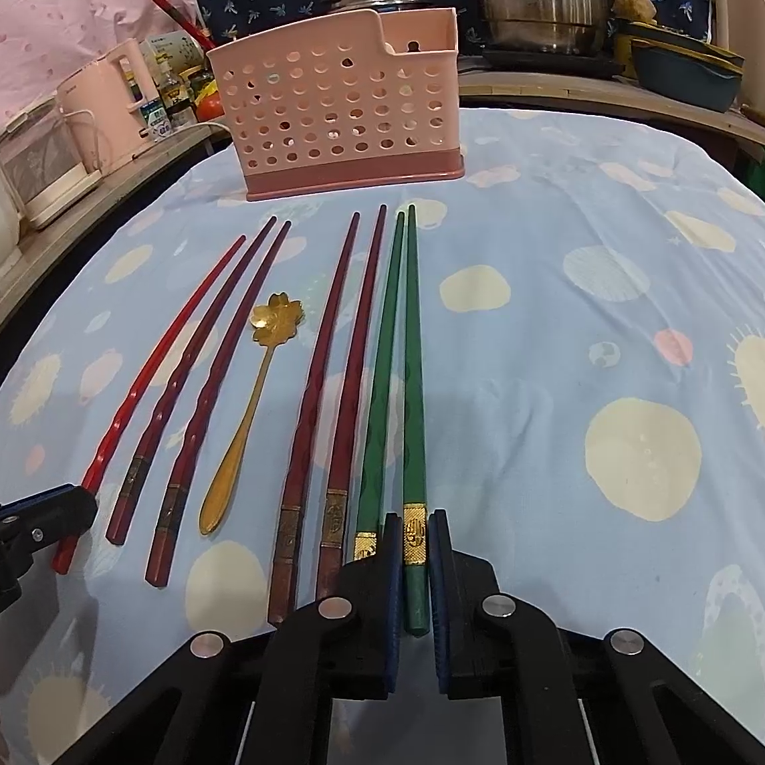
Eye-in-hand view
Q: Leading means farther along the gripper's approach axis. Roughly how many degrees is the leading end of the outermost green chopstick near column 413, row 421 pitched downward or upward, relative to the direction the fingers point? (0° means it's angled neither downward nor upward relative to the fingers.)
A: 40° up
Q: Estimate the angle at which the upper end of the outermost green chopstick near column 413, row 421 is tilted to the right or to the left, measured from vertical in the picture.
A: 1° left
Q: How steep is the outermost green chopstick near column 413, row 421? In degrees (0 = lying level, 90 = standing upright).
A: 1°
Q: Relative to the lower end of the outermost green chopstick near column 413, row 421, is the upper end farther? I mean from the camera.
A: Yes
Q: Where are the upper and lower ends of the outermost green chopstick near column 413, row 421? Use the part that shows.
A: column 411, row 205 and column 416, row 637
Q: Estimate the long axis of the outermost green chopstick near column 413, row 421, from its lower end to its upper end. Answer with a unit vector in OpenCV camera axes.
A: (0.04, -0.75, 0.66)
